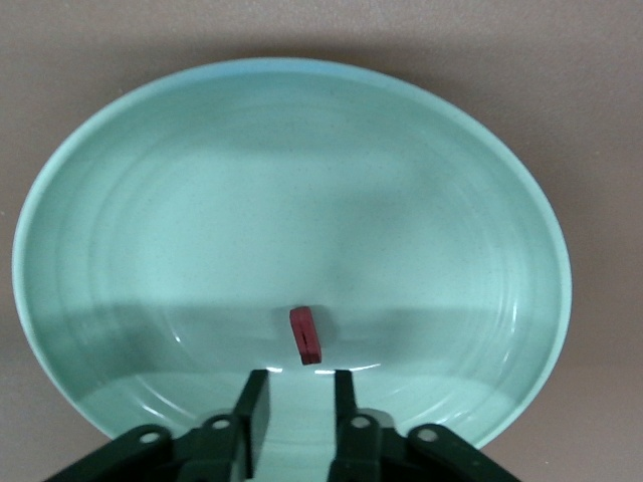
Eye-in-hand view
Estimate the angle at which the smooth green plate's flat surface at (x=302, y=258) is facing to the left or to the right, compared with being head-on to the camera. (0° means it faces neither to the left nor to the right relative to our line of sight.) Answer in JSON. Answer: {"direction": "left", "degrees": 4}
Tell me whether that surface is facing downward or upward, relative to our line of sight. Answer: Down
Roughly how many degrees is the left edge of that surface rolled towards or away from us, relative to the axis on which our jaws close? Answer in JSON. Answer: {"direction": "away", "degrees": 1}
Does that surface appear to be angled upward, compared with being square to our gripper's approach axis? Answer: No
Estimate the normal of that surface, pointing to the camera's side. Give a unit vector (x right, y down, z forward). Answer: x=-0.02, y=0.47, z=-0.88
